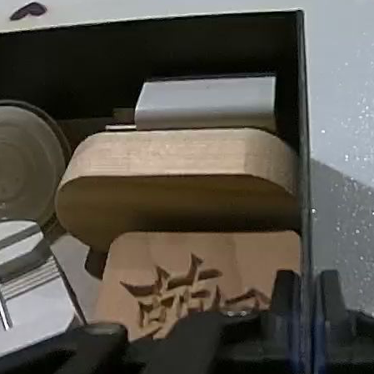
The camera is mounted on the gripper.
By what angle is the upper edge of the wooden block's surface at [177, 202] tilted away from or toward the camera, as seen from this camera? Toward the camera by 35°.
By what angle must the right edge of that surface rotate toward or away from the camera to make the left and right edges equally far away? Turn it away from the camera by 12°.
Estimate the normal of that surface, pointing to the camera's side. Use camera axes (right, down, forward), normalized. x=-0.17, y=0.55, z=-0.82
